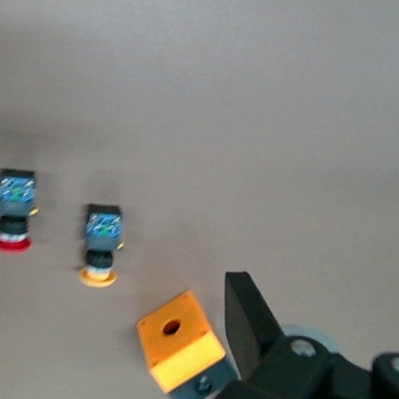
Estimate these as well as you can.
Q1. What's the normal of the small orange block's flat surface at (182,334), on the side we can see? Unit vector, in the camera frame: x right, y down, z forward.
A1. x=-0.45, y=-0.75, z=-0.48

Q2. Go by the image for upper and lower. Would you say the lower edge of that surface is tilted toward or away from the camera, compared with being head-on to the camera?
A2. toward

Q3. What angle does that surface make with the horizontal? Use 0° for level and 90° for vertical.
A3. 89°

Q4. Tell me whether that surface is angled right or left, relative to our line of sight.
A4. left

